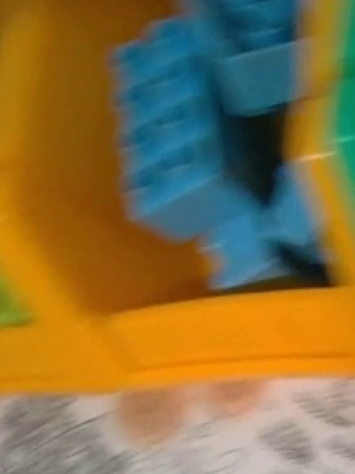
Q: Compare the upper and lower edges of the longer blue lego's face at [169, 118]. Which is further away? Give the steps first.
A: Normal (right, down, forward): (-0.66, -0.39, -0.65)
Result: Upper.
